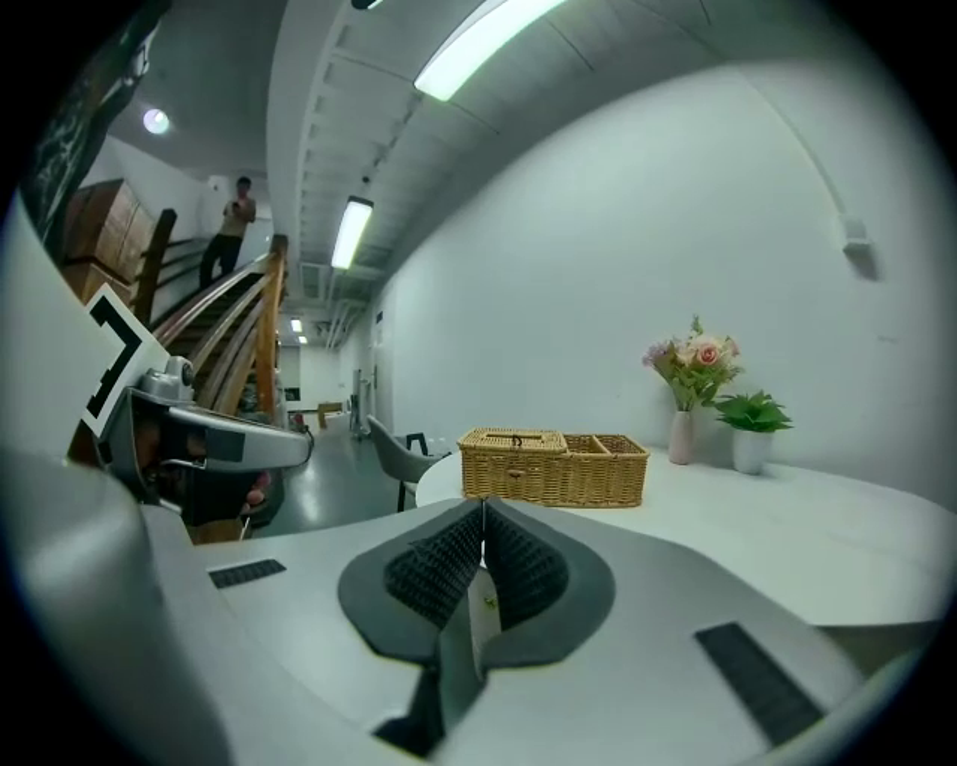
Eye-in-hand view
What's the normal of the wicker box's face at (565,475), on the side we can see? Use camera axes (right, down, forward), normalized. (-0.22, 0.03, -0.97)
